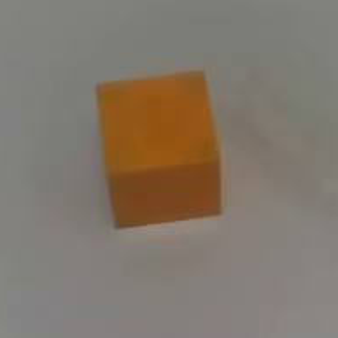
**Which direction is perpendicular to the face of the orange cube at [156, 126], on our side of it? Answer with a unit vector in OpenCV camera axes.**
[-0.06, -0.49, -0.87]

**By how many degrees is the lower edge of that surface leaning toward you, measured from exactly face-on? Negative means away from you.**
32

